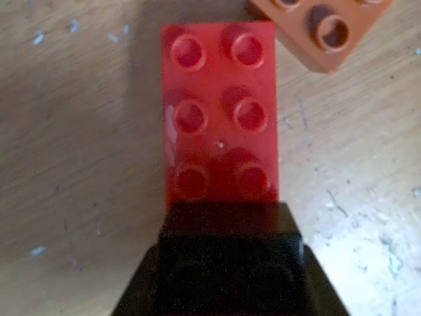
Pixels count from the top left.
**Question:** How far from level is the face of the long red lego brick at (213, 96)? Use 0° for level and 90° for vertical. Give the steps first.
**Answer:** Normal (right, down, forward): (-0.04, 0.25, -0.97)
Up: (0.01, 0.27, -0.96)
Result: 3 degrees

